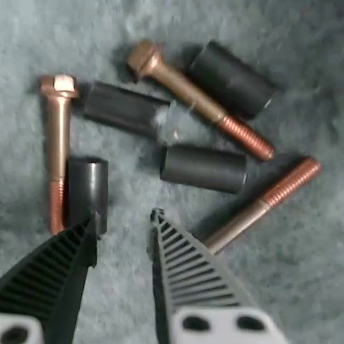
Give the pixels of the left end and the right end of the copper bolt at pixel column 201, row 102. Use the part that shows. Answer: column 133, row 50 and column 273, row 157
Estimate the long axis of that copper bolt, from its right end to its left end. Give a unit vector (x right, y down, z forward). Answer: (-0.78, -0.59, -0.19)
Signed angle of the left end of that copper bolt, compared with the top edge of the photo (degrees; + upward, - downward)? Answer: 37
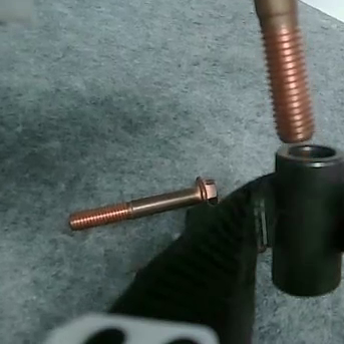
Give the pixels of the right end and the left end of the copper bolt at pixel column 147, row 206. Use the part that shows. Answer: column 216, row 190 and column 69, row 223
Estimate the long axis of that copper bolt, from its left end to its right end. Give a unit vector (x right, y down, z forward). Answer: (0.98, -0.18, 0.10)
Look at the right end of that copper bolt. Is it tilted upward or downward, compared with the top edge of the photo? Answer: Upward.
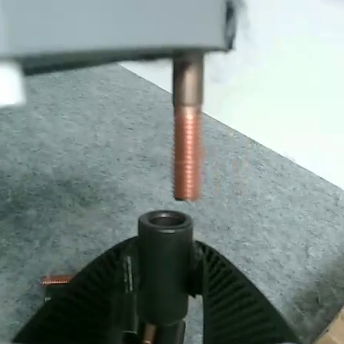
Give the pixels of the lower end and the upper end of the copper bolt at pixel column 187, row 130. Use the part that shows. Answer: column 185, row 200 and column 188, row 54
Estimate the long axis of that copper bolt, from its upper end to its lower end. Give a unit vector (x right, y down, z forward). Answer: (-0.02, 1.00, 0.02)
